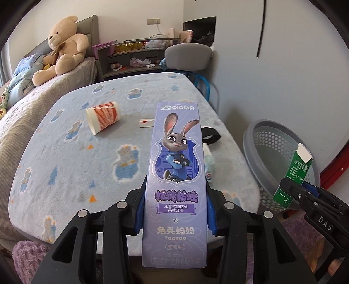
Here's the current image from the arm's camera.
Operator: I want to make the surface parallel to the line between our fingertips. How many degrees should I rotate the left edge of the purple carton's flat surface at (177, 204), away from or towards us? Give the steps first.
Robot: Normal (right, down, forward): (-0.01, -0.56, -0.83)
Line between the fingertips: (1.00, 0.01, 0.01)
Result: Turn it towards us by 1°.
